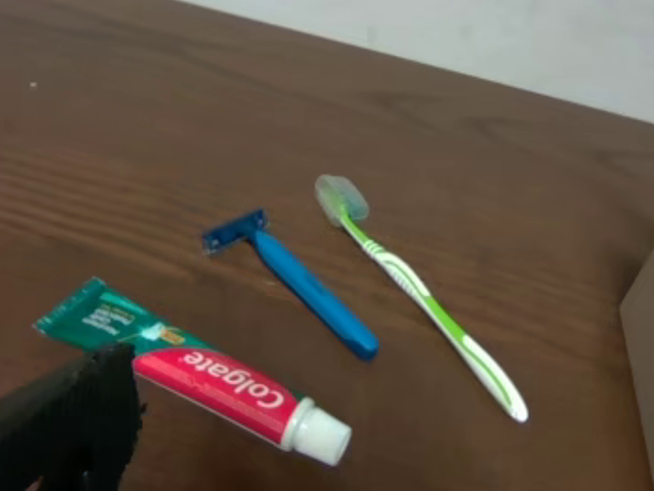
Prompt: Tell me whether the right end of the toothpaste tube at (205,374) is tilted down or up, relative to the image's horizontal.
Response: down

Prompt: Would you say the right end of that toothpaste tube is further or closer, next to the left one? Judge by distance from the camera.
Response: closer

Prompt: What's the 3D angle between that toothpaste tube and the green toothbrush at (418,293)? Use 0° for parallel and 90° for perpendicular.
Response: 27°

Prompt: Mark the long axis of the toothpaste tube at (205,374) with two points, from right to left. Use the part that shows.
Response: (343,453) and (61,290)

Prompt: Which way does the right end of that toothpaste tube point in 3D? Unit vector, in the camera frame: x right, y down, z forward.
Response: (0.84, 0.39, -0.37)

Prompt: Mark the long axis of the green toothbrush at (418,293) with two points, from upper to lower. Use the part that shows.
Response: (317,179) and (527,417)

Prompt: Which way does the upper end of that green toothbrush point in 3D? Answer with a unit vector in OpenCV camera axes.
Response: (-0.51, -0.63, 0.58)

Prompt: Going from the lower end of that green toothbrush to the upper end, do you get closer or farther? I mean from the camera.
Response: farther

